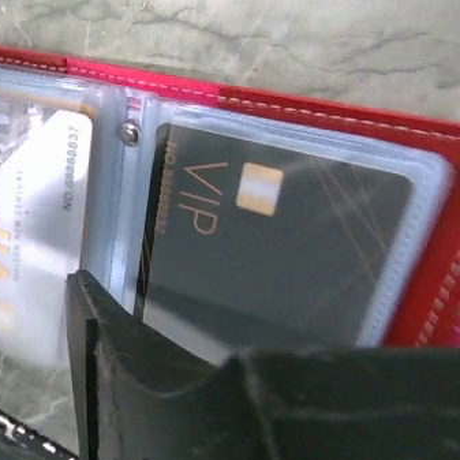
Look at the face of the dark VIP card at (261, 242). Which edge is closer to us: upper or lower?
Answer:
upper
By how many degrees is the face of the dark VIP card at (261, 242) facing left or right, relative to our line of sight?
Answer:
16° left
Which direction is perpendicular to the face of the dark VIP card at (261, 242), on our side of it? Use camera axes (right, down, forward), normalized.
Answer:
(-0.30, 0.36, -0.88)
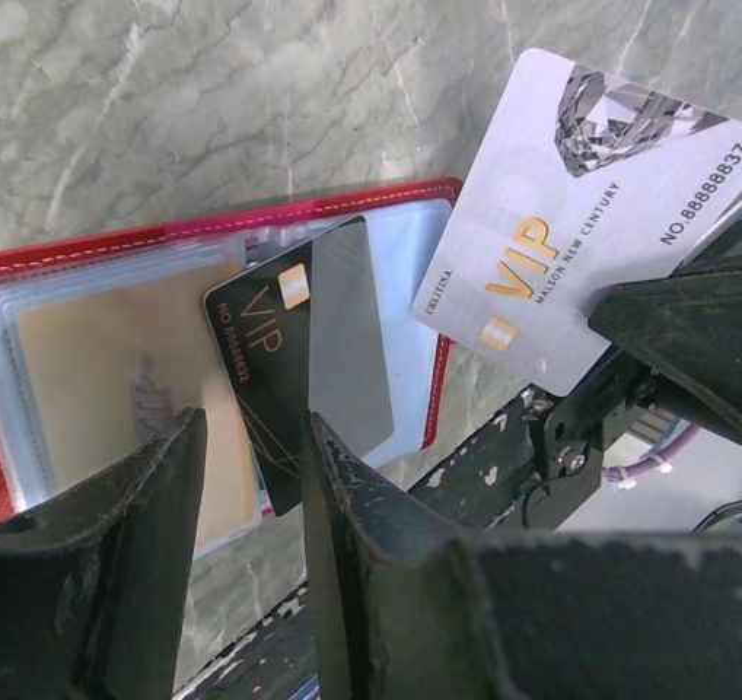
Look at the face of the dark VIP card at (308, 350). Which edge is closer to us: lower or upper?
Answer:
upper
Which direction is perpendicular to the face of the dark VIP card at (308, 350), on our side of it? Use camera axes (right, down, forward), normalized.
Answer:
(0.68, 0.35, -0.65)
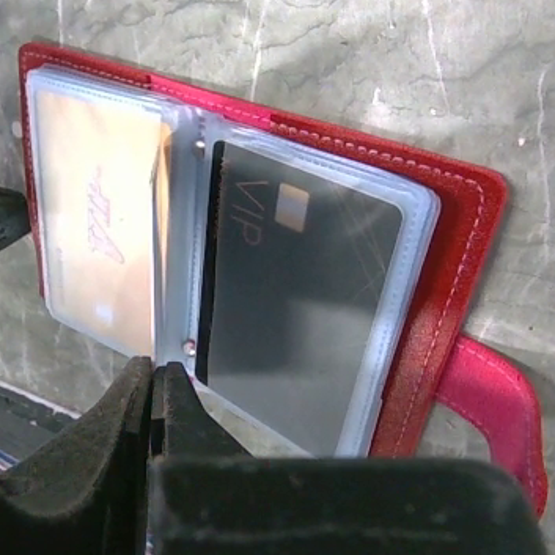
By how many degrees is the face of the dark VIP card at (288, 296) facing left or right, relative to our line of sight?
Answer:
36° left
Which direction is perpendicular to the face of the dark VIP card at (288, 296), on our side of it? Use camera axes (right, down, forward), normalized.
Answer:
(-0.55, 0.37, -0.74)
